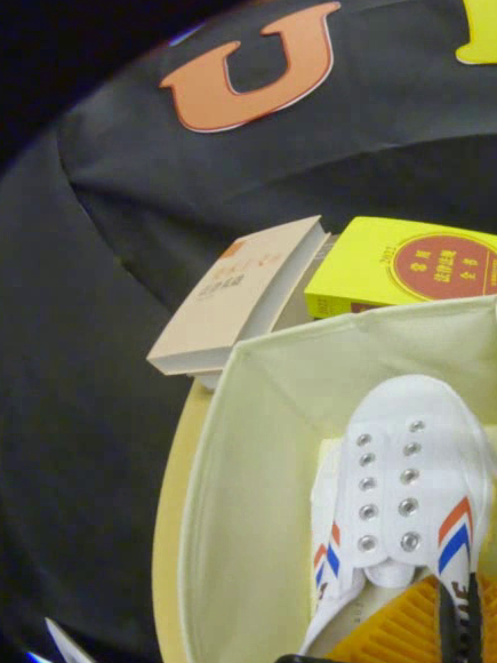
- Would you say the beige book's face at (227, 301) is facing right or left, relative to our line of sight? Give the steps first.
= Normal (right, down, forward): [-0.58, -0.63, -0.51]
Result: Left.
